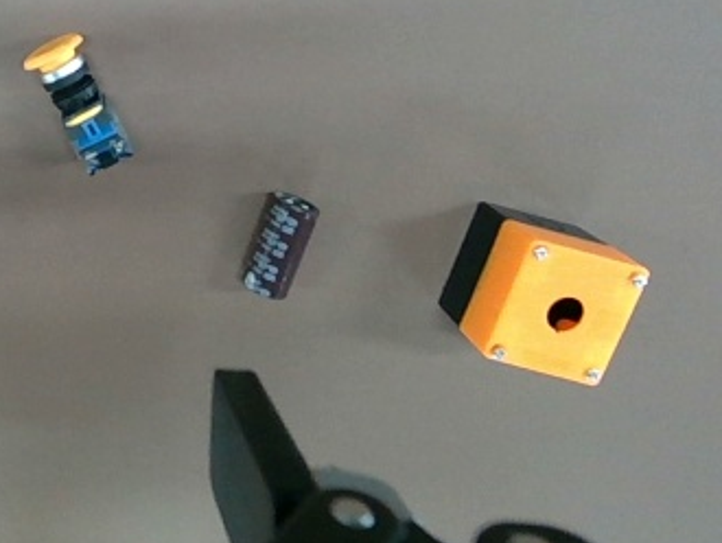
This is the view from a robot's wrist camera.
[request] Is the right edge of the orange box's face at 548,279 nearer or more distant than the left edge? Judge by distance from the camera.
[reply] more distant
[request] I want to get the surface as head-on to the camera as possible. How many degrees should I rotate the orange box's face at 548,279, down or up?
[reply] turn it up by 26 degrees
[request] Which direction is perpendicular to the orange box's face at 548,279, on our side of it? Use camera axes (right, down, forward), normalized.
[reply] x=0.32, y=0.40, z=-0.86
